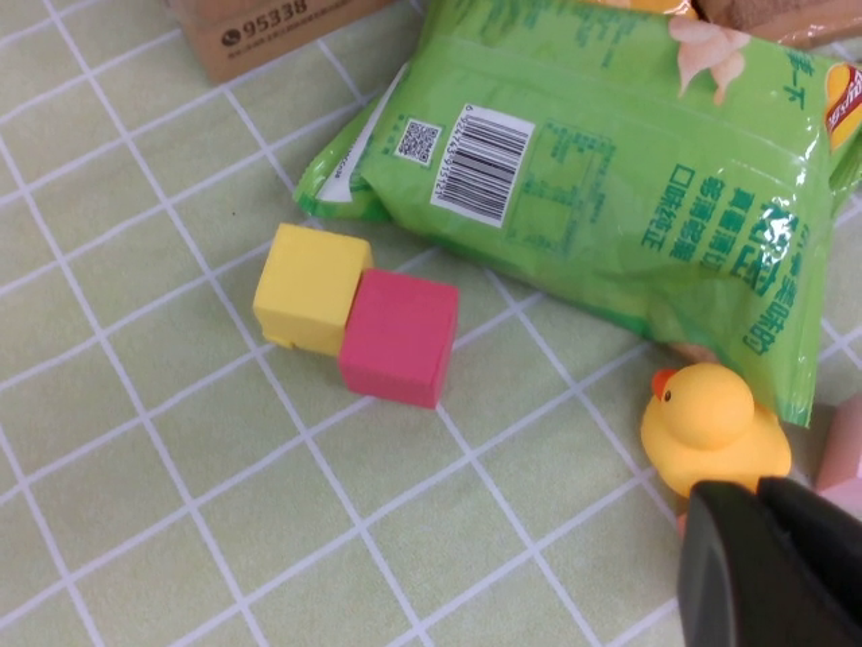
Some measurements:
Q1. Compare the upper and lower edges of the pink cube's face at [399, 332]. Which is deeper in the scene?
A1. upper

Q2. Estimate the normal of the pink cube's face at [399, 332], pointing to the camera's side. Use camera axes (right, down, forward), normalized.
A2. (-0.04, -0.36, -0.93)

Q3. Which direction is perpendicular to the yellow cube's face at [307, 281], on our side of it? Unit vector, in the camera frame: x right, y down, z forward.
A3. (-0.02, -0.38, -0.92)

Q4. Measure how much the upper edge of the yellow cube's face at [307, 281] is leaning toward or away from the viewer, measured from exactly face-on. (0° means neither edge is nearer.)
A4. away by 26°

